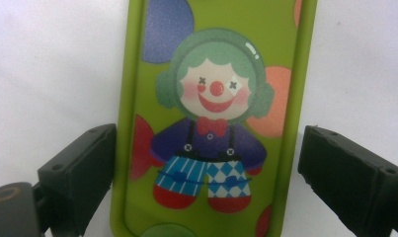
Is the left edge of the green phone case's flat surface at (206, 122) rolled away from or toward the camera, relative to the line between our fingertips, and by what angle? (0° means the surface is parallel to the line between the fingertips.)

3 degrees toward.

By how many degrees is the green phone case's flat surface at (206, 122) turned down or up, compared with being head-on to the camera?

5 degrees down.

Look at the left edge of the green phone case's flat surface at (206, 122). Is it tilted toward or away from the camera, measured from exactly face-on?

Toward.

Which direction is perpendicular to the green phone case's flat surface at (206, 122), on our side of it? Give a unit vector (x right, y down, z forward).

(0.11, 0.06, -0.99)

